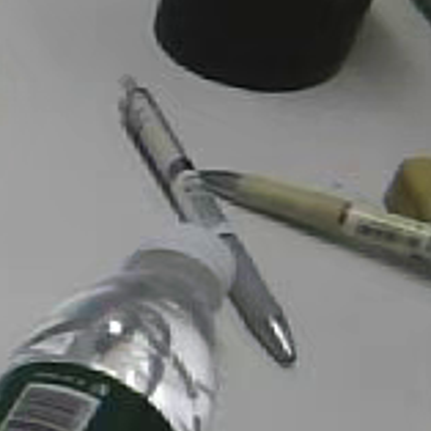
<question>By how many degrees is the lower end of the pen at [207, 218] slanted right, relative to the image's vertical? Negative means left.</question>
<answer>33</answer>
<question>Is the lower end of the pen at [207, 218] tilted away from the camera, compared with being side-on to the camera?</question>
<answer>No</answer>
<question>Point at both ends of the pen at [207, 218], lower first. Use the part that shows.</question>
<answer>[298, 360] and [119, 81]</answer>
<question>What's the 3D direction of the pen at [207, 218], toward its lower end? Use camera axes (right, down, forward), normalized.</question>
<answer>(0.42, 0.71, -0.57)</answer>
